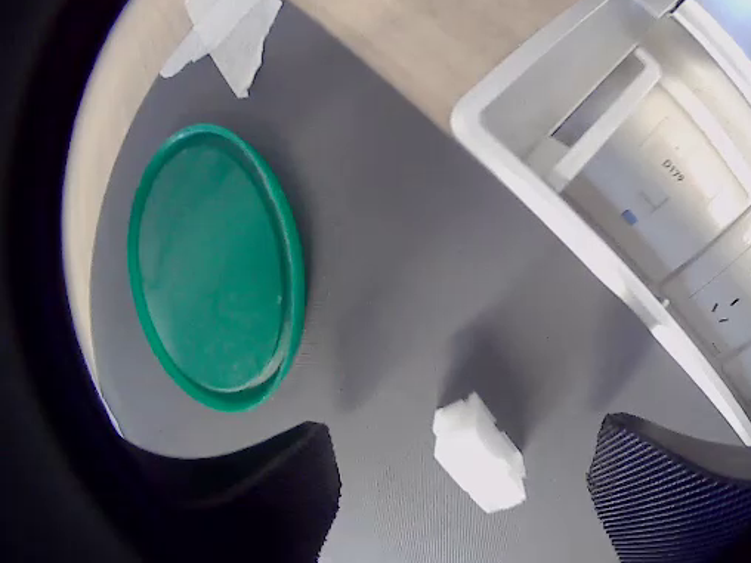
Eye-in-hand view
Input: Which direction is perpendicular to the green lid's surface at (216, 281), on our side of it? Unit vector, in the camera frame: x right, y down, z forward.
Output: x=-0.23, y=0.07, z=-0.97
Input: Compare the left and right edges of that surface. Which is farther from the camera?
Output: left
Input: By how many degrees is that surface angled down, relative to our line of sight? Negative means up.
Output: 5
